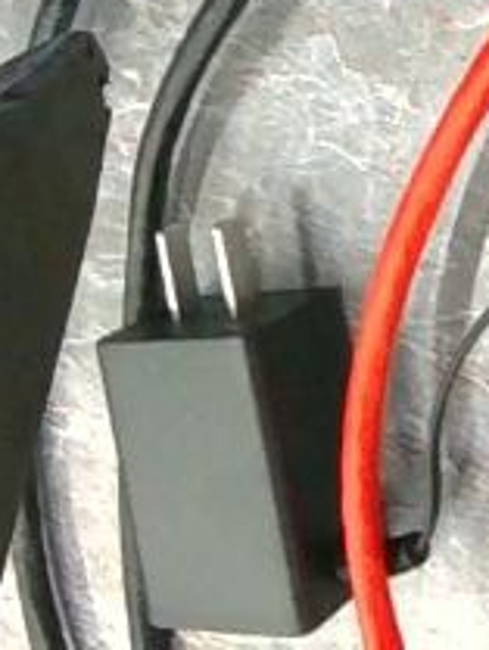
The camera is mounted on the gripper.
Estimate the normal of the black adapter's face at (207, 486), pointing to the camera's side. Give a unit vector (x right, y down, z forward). (-0.61, 0.31, -0.73)
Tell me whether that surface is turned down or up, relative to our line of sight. down
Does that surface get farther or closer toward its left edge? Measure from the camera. farther
